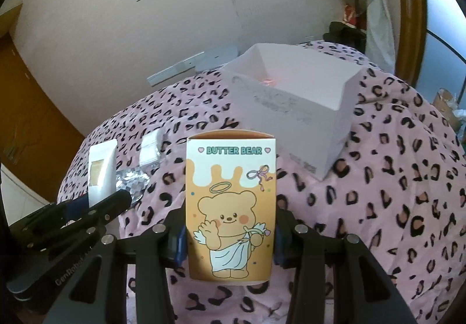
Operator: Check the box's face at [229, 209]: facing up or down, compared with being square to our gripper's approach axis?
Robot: up
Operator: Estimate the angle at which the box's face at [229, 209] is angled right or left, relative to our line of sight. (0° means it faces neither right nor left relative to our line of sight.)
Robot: 4 degrees left
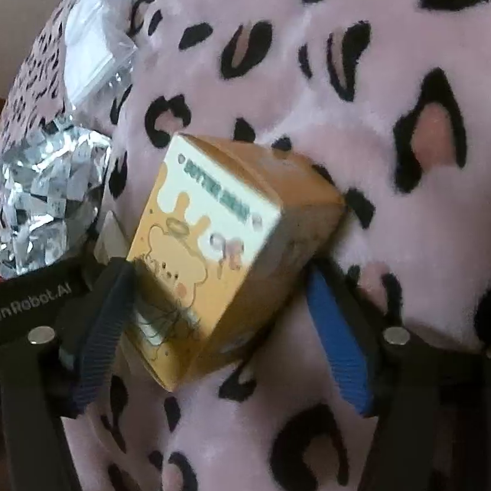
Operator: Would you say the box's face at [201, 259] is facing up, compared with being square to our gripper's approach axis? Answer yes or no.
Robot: yes
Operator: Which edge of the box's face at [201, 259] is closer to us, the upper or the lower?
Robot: upper
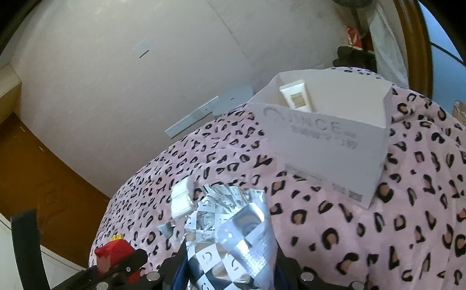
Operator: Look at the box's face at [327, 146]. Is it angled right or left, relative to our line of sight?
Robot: left
